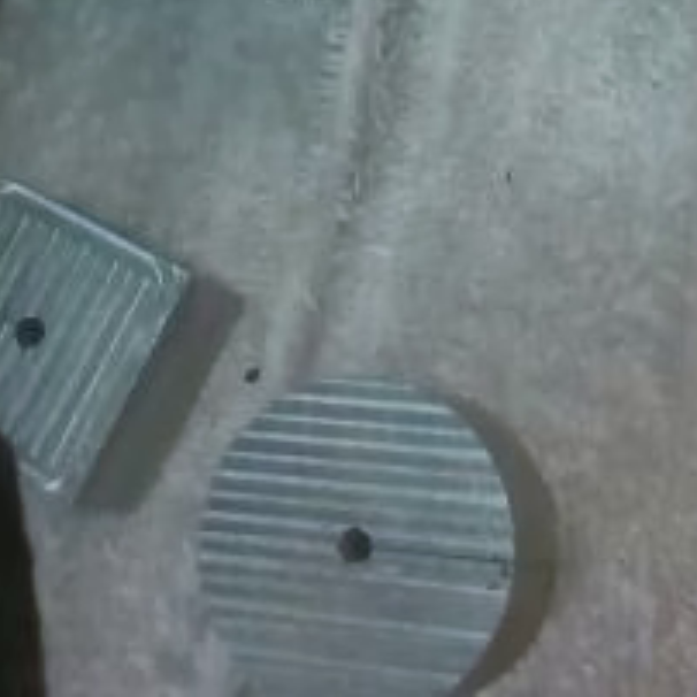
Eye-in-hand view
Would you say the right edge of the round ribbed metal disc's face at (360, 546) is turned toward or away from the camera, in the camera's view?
Toward.
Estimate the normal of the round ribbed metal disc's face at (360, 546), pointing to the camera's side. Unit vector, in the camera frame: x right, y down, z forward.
(-0.31, -0.06, -0.95)
